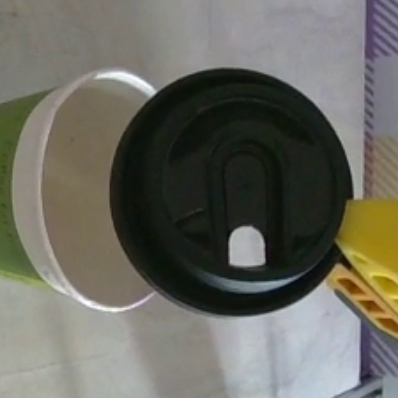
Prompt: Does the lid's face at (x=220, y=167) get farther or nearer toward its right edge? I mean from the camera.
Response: farther

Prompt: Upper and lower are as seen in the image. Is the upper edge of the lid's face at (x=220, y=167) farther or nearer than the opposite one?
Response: farther

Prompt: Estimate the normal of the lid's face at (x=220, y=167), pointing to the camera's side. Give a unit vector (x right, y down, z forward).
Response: x=0.36, y=-0.11, z=-0.93

